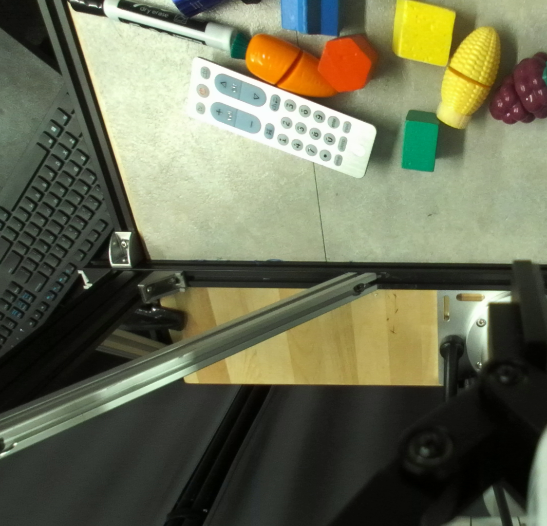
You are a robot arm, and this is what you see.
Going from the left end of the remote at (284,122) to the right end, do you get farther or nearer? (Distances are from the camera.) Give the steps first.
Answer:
Ends: right (370,157); left (186,82)
Axis, left to right (right, down, forward): (0.92, 0.36, -0.18)
Result: nearer
